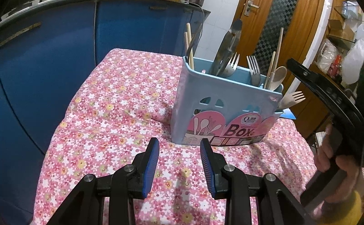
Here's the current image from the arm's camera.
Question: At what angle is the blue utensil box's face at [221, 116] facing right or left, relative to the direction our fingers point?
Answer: 0 degrees

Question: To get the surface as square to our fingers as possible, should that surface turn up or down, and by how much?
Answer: Turn it 21 degrees up

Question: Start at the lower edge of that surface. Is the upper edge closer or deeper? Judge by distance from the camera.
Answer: Closer

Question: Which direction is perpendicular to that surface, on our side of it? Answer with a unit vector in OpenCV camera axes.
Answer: [0.02, 0.62, -0.78]

